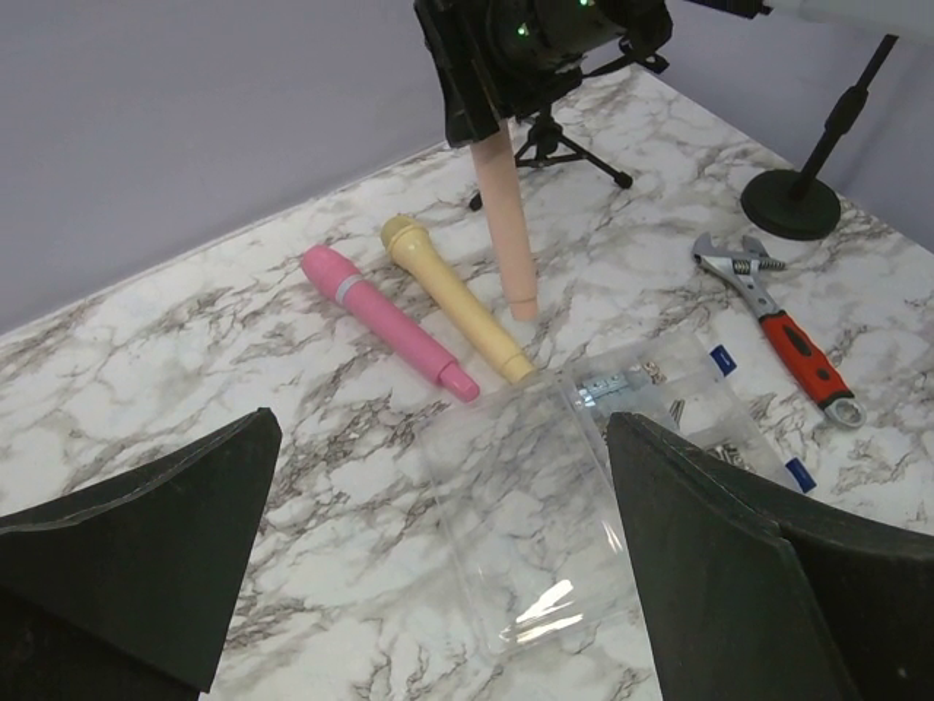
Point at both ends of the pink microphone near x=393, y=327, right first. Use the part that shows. x=475, y=398 and x=306, y=252
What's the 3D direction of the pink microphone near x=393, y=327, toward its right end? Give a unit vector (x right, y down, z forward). x=0.72, y=0.60, z=-0.33
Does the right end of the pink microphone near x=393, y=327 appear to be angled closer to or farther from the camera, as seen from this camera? closer to the camera
